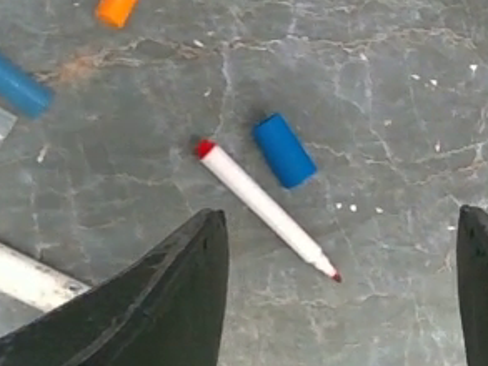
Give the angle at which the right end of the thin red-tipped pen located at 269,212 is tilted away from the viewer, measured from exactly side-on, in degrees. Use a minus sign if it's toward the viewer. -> 15
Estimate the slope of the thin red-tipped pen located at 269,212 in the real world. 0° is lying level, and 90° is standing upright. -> 1 degree
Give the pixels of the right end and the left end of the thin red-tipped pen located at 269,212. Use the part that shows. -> 341,281 and 197,143
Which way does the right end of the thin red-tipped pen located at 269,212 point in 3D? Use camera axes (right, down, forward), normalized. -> (0.70, 0.68, 0.20)
